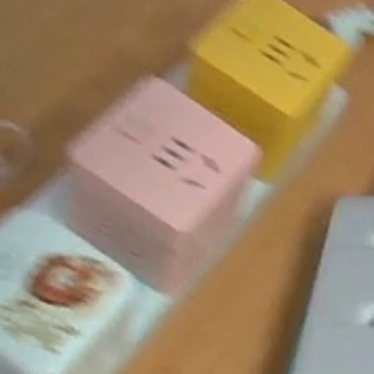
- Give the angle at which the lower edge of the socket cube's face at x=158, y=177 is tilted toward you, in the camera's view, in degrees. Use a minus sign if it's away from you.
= 33
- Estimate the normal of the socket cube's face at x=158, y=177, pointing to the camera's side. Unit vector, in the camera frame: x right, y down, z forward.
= x=0.13, y=-0.53, z=-0.84
